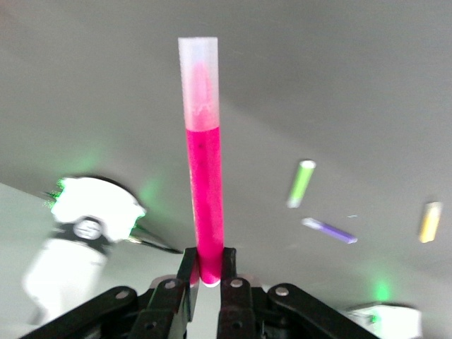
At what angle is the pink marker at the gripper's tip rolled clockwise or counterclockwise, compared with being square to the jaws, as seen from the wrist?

1 deg counterclockwise

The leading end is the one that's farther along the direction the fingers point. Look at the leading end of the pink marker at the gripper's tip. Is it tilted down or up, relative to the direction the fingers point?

down

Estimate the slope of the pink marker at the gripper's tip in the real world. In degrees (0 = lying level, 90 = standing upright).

25 deg

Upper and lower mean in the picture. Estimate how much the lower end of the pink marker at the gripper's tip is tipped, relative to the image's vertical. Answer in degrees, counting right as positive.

4

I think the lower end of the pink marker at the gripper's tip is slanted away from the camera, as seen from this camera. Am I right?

yep

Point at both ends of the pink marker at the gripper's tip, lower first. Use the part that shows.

column 213, row 286 and column 194, row 38

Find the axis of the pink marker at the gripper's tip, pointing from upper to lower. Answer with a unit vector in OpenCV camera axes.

x=0.04, y=0.91, z=0.42

